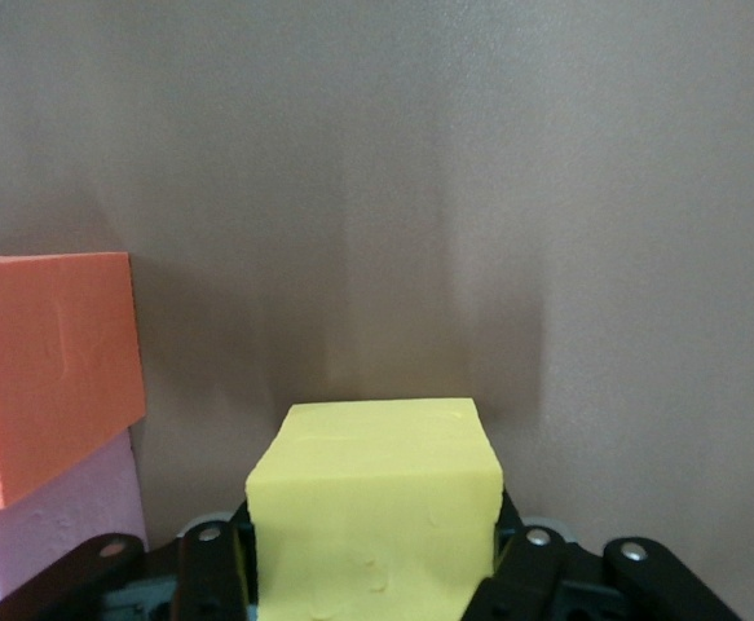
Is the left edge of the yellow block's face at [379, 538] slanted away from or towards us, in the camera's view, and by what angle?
0°
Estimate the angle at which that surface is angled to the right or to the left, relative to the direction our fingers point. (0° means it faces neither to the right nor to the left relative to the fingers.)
Right by 3°
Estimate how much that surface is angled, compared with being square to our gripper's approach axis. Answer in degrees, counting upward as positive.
-3
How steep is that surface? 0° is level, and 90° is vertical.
5°
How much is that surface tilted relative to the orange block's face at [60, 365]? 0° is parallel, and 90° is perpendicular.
85°
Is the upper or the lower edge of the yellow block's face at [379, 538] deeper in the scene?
Lower
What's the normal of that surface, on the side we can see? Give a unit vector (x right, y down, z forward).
(-0.02, 0.12, -0.99)
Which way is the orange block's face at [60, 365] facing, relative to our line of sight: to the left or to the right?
Right
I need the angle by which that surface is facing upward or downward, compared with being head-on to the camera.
0°
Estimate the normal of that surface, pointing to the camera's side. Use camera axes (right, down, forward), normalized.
(0.99, -0.03, -0.12)
